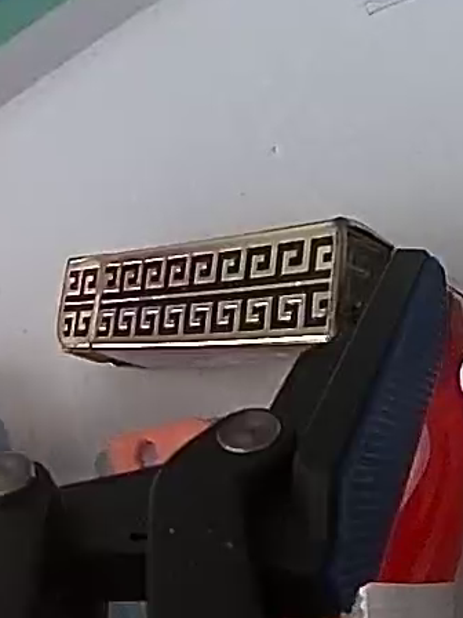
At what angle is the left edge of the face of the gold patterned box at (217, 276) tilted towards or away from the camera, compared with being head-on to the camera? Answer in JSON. {"direction": "away", "degrees": 48}
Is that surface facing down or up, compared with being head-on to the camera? up
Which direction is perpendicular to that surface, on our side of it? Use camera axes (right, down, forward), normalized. (-0.71, -0.22, -0.67)
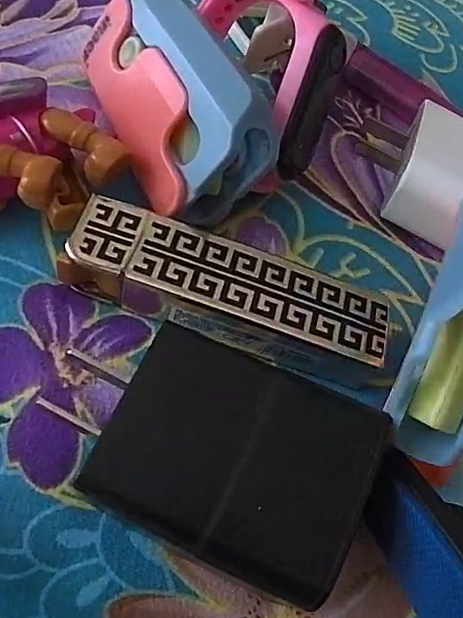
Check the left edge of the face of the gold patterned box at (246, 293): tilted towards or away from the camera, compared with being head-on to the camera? towards
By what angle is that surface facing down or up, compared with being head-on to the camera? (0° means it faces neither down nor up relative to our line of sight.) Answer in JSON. {"direction": "up", "degrees": 27}
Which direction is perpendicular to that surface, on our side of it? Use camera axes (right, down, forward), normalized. (0.24, -0.42, -0.88)
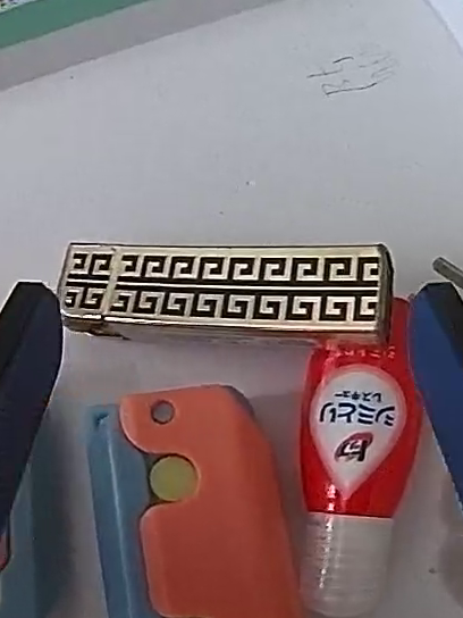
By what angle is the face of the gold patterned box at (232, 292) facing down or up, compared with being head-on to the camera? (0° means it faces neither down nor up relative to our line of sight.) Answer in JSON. {"direction": "up", "degrees": 22}
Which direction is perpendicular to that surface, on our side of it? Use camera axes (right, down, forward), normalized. (-0.31, -0.34, -0.89)
